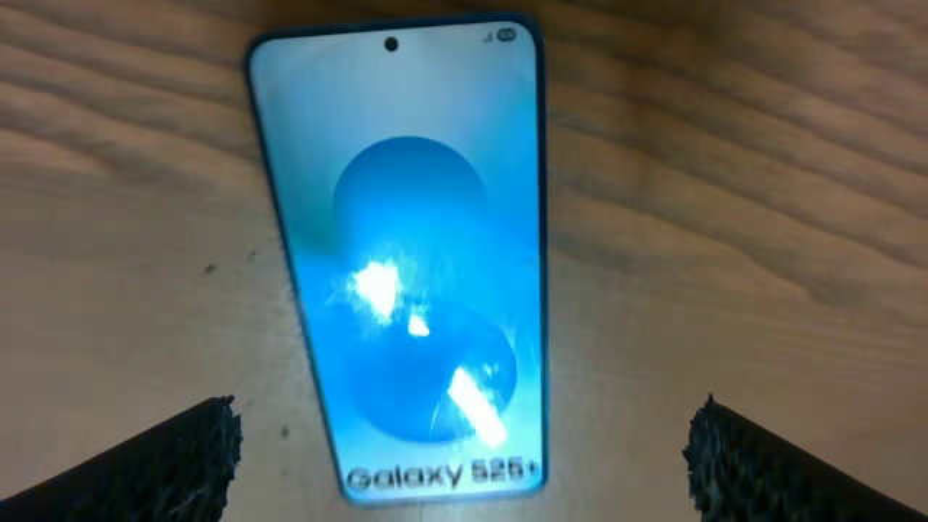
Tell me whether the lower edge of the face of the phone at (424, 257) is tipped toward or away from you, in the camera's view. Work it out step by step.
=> Normal (right, down, forward): (0.04, 0.37, -0.93)
Result: Away
